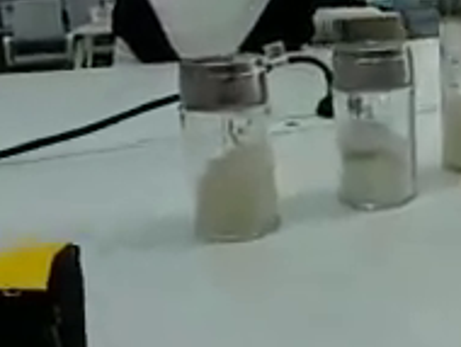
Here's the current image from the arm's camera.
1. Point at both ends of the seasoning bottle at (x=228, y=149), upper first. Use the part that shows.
(x=219, y=58) and (x=240, y=240)
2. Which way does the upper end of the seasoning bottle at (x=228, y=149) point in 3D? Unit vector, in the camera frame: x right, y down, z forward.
(-0.11, -0.94, -0.32)
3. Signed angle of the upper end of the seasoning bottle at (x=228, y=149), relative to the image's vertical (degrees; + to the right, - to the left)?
-7
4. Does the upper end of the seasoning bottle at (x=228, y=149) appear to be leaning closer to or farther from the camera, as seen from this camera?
closer
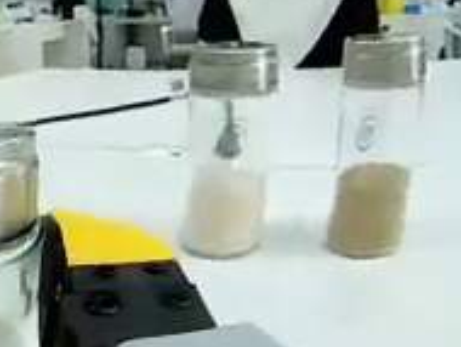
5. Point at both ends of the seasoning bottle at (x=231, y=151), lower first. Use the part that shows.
(x=220, y=258) and (x=233, y=42)
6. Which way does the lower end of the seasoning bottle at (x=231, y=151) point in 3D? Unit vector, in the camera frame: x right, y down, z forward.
(-0.03, 0.94, 0.33)
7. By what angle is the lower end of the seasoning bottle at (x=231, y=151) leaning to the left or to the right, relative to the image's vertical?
left by 3 degrees
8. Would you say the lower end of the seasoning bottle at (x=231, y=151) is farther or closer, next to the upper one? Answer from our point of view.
farther
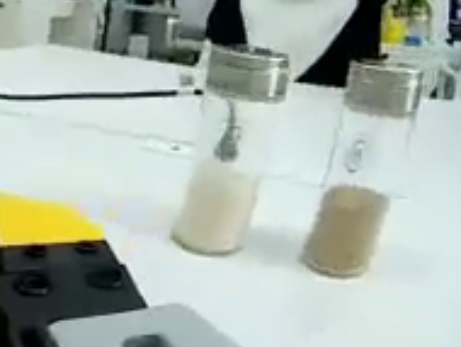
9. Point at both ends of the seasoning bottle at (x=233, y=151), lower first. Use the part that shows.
(x=203, y=253) and (x=252, y=47)
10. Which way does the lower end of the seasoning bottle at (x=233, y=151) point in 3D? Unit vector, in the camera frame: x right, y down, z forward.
(-0.21, 0.93, 0.31)
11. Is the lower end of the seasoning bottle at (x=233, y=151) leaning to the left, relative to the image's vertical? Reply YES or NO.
YES
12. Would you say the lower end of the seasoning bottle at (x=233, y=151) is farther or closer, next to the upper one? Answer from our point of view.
farther
